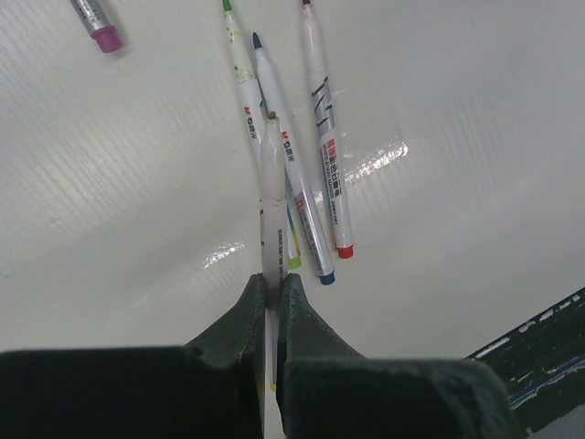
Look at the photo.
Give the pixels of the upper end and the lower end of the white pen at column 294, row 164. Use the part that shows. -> column 256, row 32 and column 328, row 284
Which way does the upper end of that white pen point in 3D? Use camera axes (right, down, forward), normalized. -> x=-0.27, y=-0.89, z=-0.36
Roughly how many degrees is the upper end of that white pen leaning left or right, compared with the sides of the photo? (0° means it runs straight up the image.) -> Left by 16°.
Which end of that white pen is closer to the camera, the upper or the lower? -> The upper end.
